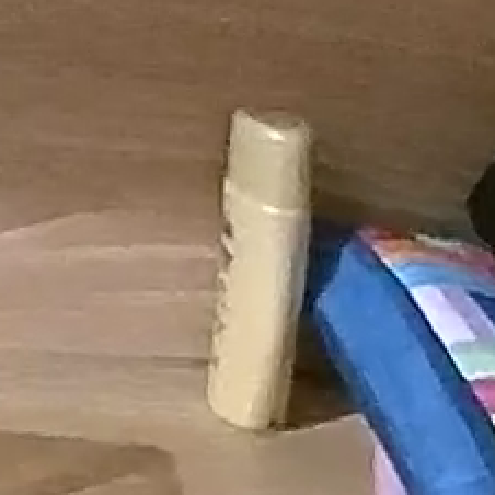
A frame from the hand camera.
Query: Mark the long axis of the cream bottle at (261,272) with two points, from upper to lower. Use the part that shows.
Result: (274,113) and (242,431)
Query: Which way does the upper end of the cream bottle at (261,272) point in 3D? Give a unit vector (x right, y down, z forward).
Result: [0.12, -0.94, -0.33]
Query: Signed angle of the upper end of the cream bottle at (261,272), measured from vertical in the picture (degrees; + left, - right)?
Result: -6
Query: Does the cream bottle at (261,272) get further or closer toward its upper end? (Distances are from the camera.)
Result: Closer
